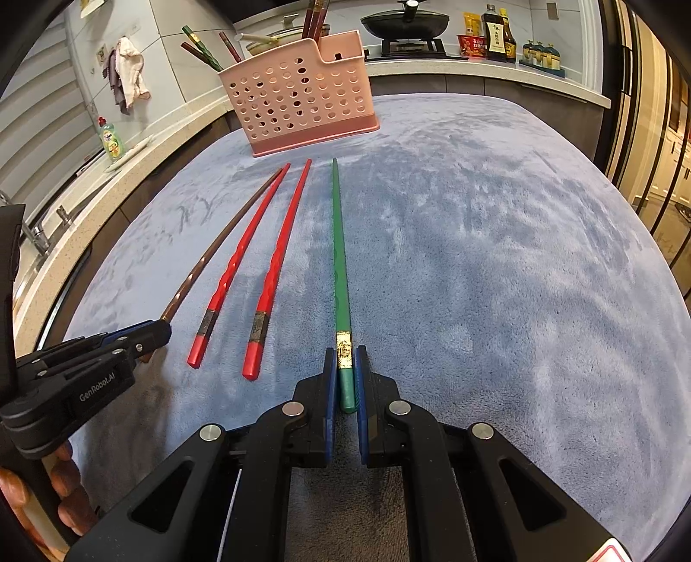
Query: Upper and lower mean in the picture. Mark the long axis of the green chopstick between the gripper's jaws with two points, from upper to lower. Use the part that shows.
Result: [335, 158] and [348, 413]
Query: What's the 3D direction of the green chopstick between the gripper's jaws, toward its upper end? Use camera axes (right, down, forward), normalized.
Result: (-0.05, -0.76, 0.65)
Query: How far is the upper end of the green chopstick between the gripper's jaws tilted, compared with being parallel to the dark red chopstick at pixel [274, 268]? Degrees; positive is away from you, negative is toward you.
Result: 1
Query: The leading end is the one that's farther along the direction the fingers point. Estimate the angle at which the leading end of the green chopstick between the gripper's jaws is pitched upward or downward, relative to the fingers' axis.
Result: 36° up.
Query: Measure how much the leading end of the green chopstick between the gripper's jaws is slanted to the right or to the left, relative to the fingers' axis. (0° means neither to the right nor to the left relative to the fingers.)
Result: 4° left.
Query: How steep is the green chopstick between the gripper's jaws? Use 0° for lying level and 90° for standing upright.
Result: 0°.
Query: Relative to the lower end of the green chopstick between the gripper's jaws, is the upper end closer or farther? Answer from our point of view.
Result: Farther.
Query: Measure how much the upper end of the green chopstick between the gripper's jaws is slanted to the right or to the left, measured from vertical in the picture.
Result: 3° left.
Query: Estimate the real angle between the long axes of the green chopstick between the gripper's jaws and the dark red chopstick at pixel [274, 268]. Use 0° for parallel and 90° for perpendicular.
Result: 5°.
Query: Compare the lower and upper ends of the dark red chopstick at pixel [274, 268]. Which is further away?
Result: Upper.
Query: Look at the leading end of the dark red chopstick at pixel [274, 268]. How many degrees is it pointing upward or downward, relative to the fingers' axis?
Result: 37° up.
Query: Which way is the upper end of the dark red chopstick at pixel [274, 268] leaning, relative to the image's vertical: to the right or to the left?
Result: Right.
